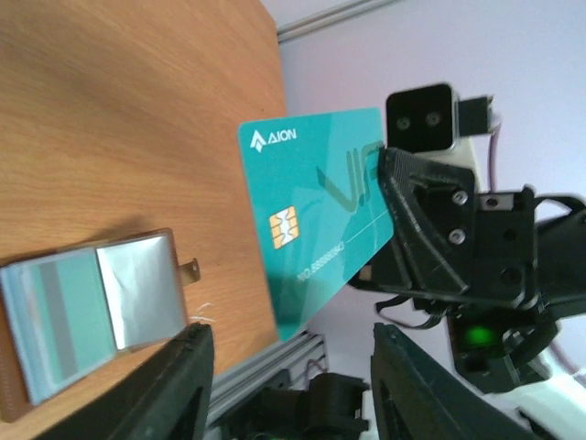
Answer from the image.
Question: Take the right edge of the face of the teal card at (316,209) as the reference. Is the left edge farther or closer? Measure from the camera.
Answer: Closer

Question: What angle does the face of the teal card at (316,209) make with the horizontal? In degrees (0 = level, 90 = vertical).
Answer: 15°

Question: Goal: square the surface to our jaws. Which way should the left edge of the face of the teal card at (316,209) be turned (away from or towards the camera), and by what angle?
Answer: Turn it 55° away from the camera

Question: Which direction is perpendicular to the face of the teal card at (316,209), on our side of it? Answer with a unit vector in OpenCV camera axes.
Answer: [0.82, -0.03, -0.57]

